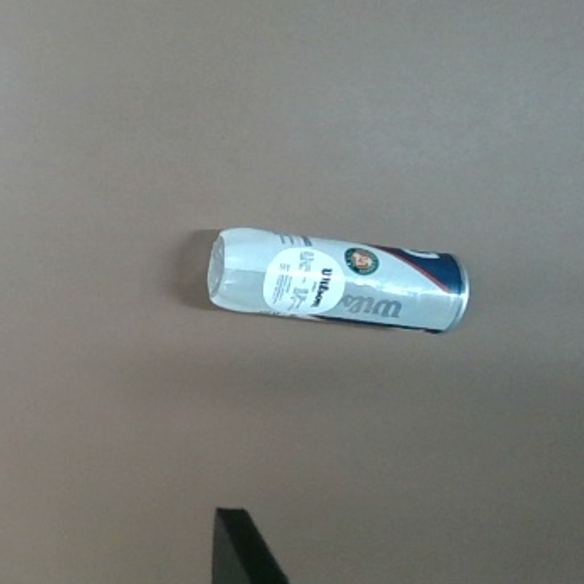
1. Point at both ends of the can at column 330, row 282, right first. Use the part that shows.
column 468, row 300 and column 208, row 266
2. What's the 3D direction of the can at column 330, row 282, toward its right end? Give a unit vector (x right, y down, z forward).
(0.94, 0.13, 0.31)
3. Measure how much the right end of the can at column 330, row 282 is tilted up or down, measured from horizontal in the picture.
down by 7°
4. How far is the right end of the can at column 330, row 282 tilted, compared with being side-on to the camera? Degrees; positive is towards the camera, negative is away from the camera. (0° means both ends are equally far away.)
-22
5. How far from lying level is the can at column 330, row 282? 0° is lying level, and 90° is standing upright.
1°
